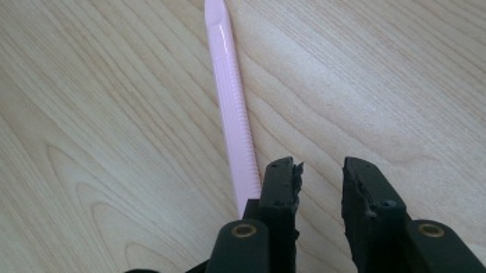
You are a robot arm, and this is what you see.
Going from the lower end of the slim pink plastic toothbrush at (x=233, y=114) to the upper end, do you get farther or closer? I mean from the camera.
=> Farther.
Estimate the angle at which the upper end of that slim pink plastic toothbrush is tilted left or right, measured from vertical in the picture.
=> 10° left.
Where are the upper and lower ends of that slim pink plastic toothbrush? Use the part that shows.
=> (x=213, y=0) and (x=252, y=215)
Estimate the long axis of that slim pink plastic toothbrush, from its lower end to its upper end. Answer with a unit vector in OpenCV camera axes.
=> x=-0.17, y=-0.96, z=0.24
